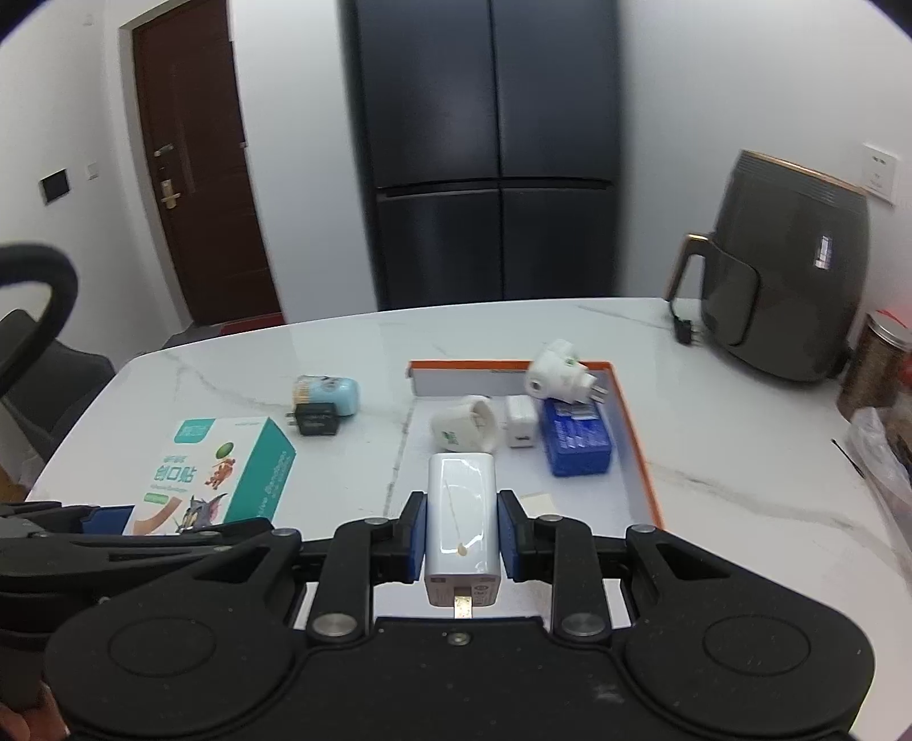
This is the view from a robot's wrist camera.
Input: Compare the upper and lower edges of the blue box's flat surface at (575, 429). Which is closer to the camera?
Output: Lower
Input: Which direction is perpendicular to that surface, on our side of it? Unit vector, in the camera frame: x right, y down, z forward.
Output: (-0.06, -0.81, -0.58)
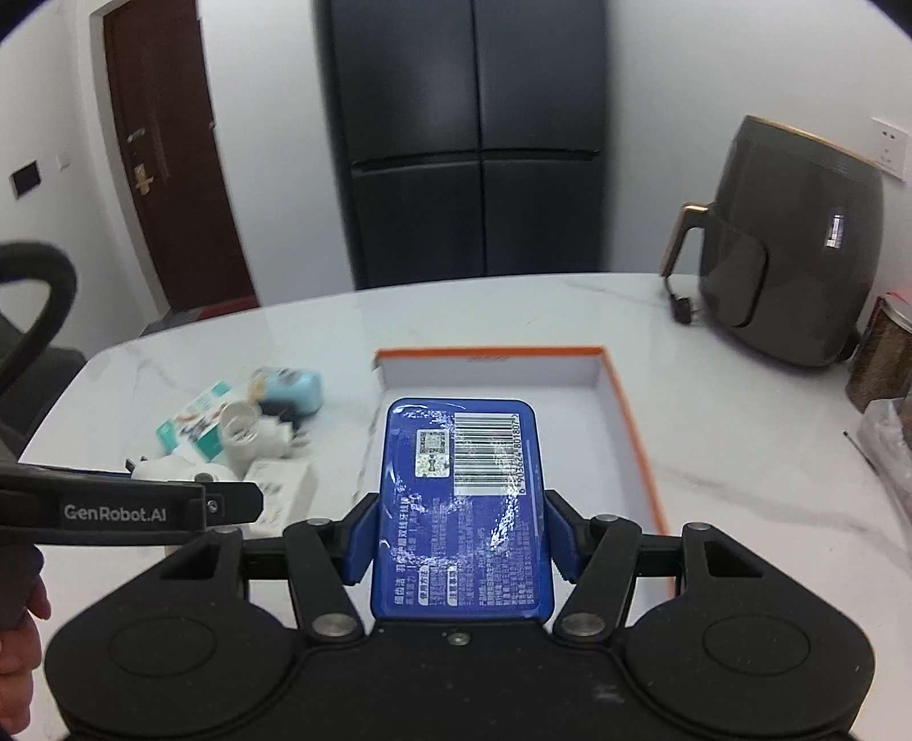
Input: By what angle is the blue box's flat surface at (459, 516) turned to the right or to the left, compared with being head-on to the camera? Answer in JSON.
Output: {"direction": "right", "degrees": 3}
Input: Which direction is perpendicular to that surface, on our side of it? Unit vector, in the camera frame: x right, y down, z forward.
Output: (0.04, -0.69, -0.73)
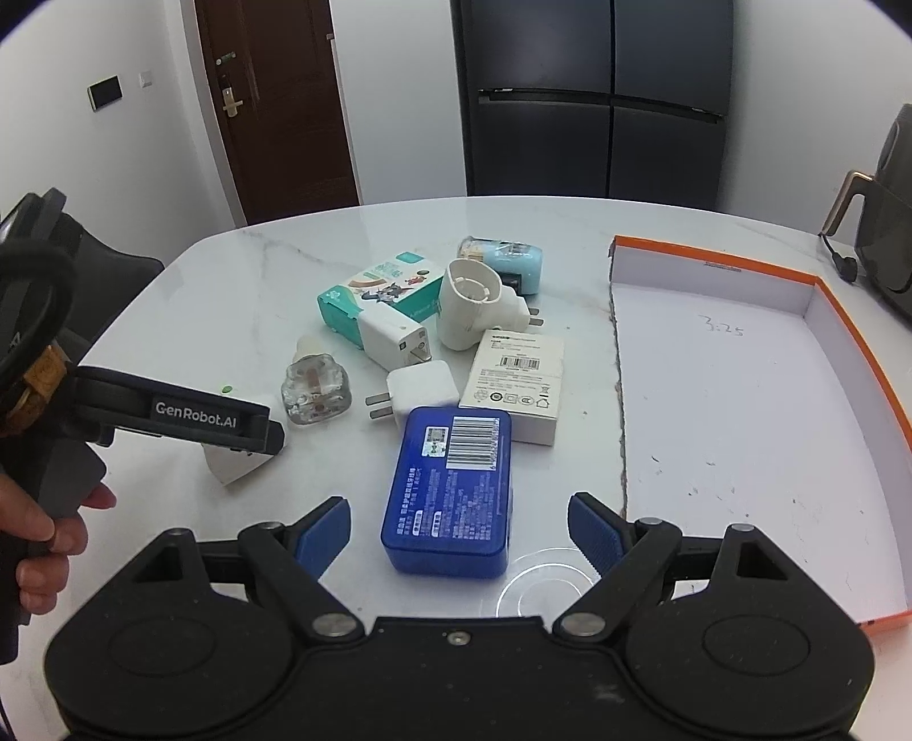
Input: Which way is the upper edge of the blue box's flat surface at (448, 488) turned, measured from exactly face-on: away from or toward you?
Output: Away
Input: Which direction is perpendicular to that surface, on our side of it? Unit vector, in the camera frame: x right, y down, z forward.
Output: (-0.09, -0.75, -0.66)
